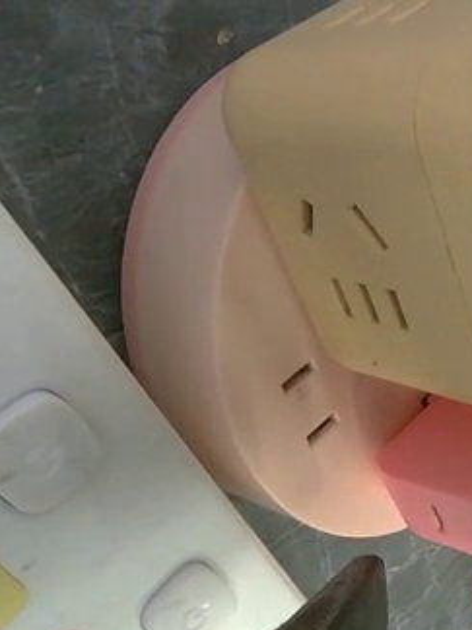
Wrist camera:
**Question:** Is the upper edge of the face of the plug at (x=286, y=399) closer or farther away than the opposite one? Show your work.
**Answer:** Normal (right, down, forward): (0.57, 0.20, -0.79)
Result: Closer

